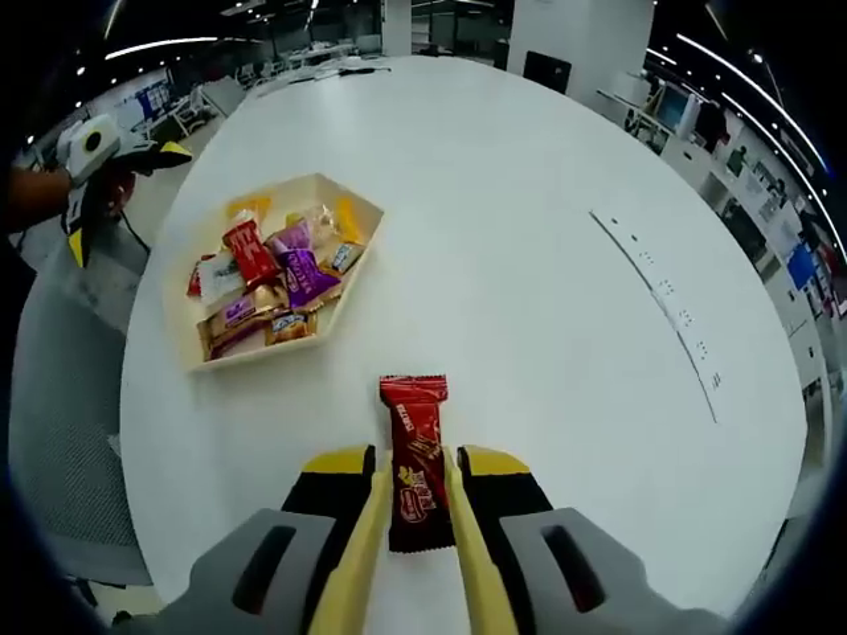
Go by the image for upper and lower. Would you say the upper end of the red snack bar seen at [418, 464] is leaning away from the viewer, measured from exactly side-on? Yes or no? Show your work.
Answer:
Ends: upper [411, 375]; lower [424, 551]
Axis, lower to upper (right, down, forward): x=-0.08, y=-0.68, z=0.73
Result: yes
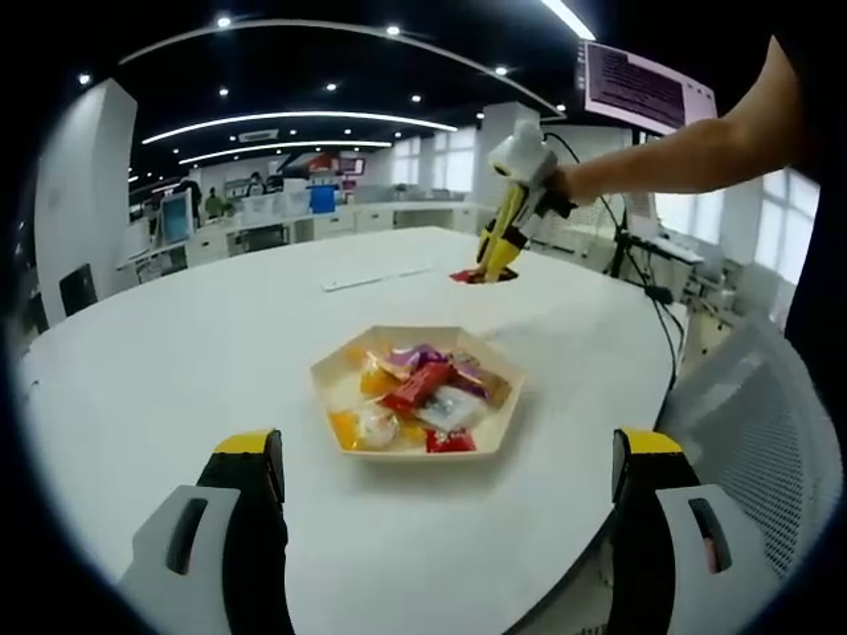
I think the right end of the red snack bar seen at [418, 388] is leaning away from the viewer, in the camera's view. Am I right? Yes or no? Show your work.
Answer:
Ends: right [449, 363]; left [387, 412]
Axis, left to right (right, down, forward): x=0.61, y=-0.32, z=0.72
Result: yes
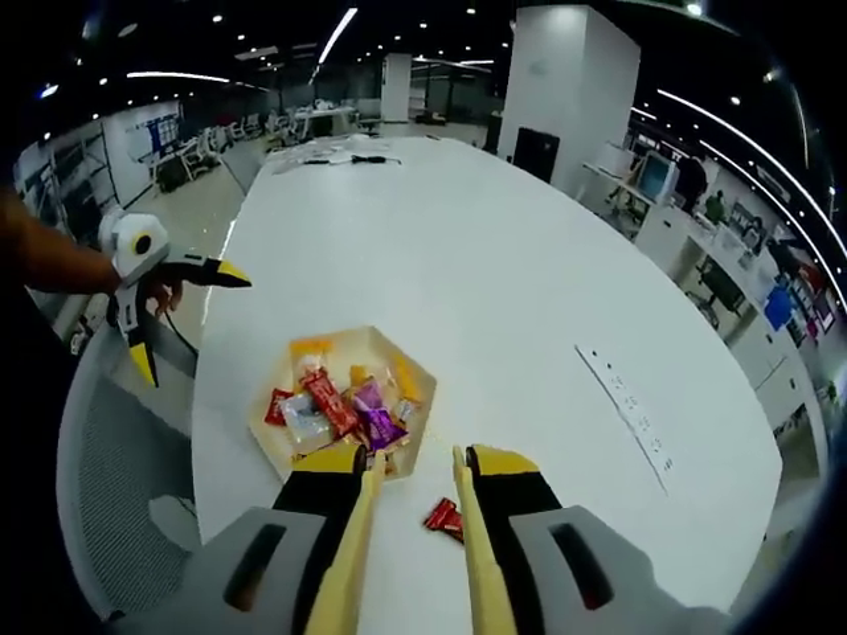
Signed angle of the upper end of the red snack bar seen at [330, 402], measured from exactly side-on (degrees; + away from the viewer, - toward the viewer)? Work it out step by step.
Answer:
Ends: upper [309, 373]; lower [352, 429]
Axis, lower to upper (right, down, forward): x=-0.69, y=-0.59, z=0.42
Result: 26
